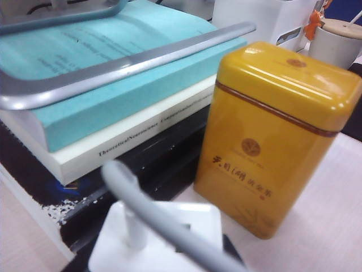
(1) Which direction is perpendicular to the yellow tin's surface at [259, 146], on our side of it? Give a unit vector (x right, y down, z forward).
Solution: x=-0.64, y=0.44, z=-0.63
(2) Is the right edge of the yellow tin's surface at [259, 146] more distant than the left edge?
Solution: No.
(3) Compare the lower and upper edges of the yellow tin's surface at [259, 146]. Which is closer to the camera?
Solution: Upper.
